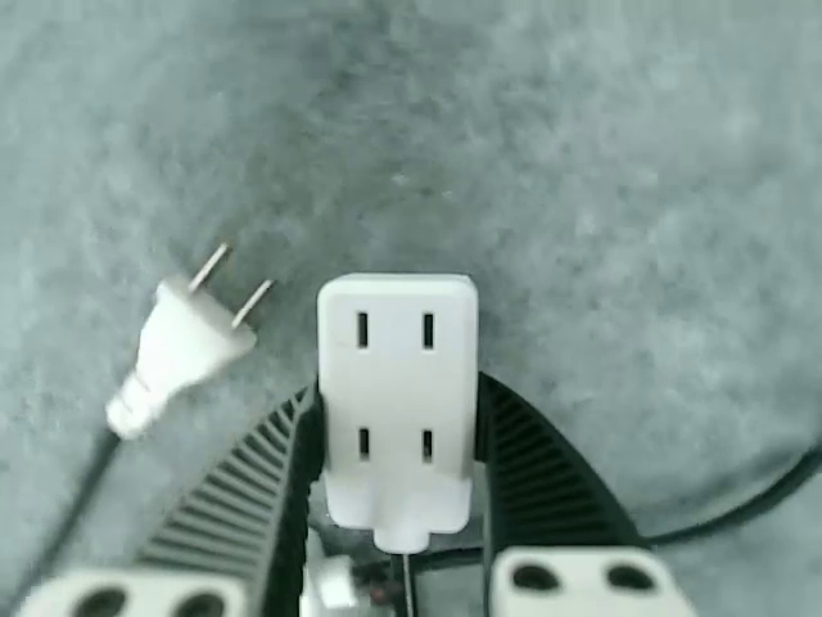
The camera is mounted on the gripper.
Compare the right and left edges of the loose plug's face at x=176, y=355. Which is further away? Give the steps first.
Normal (right, down, forward): (-0.13, 0.14, -0.98)
Result: The left edge

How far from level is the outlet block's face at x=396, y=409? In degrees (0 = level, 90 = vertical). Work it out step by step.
Normal (right, down, forward): (-0.09, 0.23, -0.97)
Up: (-0.13, 0.14, -0.98)
Result: 6°

